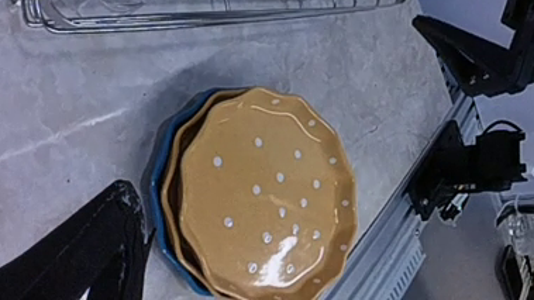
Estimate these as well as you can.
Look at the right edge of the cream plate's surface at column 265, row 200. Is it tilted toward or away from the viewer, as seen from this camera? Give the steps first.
Normal (right, down, forward): (0.65, -0.09, -0.76)
Result: Away.
